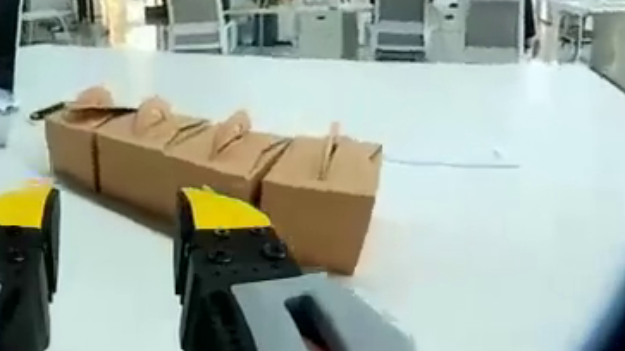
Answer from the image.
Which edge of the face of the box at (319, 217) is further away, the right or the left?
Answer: left
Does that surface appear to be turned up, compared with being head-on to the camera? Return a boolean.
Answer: false
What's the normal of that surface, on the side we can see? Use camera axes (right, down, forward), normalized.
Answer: (-0.19, 0.47, -0.86)
